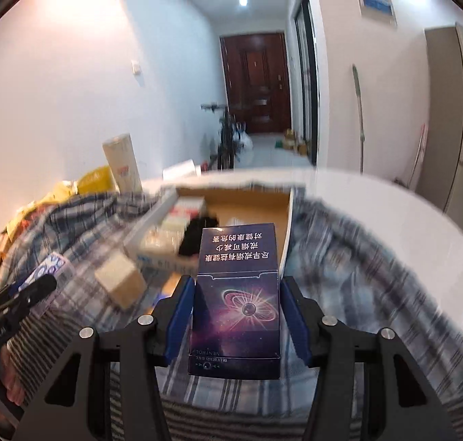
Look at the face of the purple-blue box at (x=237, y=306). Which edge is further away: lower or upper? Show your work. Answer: Normal (right, down, forward): [-0.17, -0.61, -0.78]
Result: upper
